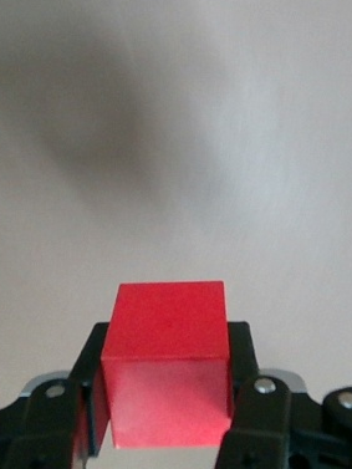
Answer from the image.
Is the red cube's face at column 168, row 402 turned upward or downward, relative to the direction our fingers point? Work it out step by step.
Normal (right, down, forward): (-0.06, 0.40, -0.91)
Fingers: (0.05, -0.24, 0.97)
Result: down
